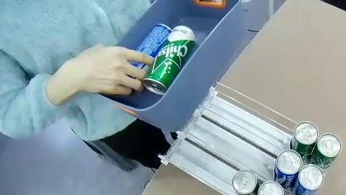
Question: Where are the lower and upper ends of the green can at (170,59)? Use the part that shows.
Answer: (152,91) and (190,28)

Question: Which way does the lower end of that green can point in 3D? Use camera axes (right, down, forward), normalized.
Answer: [-0.43, 0.84, -0.32]

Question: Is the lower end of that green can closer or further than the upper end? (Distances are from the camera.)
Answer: Closer.

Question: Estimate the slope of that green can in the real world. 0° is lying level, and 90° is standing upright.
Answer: 2°.

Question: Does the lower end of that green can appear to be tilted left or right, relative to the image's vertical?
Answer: Left.

